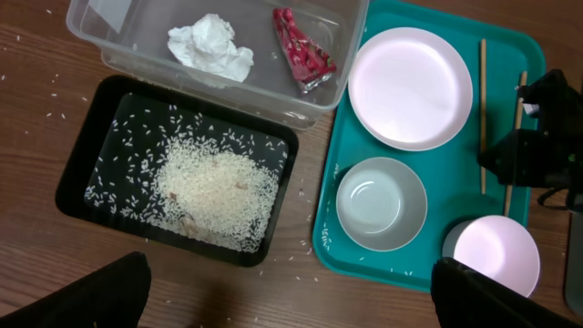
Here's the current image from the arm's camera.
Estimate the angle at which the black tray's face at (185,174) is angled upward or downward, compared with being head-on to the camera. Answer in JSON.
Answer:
{"direction": "up", "degrees": 5}
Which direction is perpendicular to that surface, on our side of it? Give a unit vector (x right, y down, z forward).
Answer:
x=0.08, y=-0.11, z=-0.99
